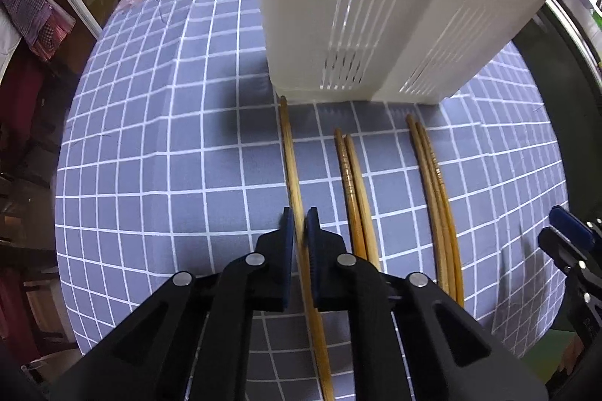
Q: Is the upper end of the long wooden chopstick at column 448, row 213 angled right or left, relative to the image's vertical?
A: left
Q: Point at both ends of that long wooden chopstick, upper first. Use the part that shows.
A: column 420, row 121 and column 460, row 307
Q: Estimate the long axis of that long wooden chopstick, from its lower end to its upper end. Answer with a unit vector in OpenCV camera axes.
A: [-0.20, -0.97, 0.11]
